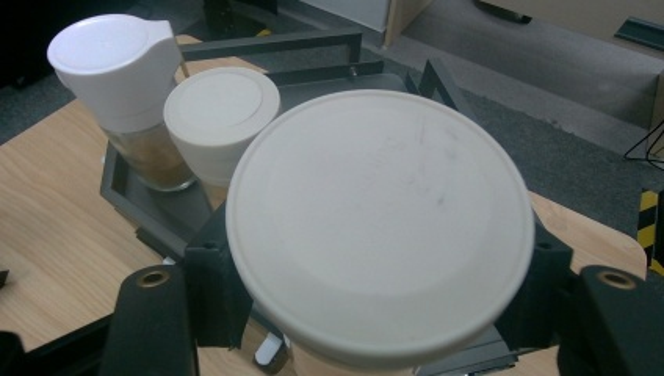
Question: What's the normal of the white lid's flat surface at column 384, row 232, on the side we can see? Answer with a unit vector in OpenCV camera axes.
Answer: (-0.01, -0.54, -0.84)

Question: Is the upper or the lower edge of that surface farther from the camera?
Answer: Upper

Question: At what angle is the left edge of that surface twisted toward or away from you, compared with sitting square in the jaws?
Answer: 1° away

